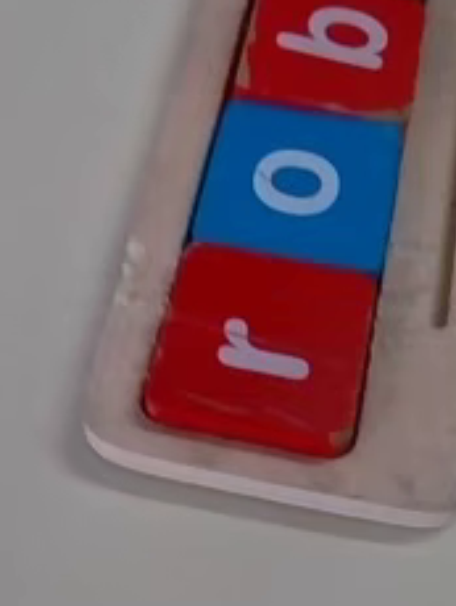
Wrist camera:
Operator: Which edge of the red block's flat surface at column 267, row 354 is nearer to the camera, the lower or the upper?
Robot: The lower edge.
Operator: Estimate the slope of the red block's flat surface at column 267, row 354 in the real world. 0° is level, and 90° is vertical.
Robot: 1 degree.
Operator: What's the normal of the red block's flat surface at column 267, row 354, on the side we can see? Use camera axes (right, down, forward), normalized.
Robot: (0.06, -0.51, -0.86)
